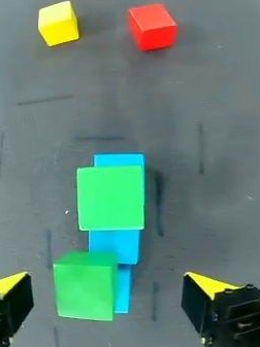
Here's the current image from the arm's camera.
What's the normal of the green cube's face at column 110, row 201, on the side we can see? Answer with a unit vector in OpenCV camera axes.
[-0.01, -0.11, -0.99]

